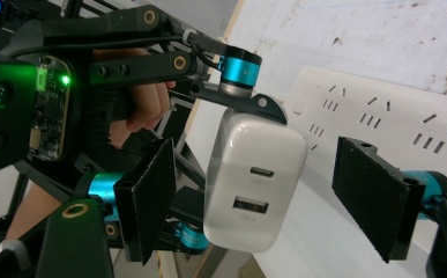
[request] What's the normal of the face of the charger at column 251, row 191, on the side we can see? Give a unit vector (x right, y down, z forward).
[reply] [-0.03, 0.26, -0.96]
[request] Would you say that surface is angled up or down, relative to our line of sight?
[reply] down
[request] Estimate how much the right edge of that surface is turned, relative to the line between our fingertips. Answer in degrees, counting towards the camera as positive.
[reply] 1
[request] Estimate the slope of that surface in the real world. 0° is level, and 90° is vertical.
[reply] 66 deg
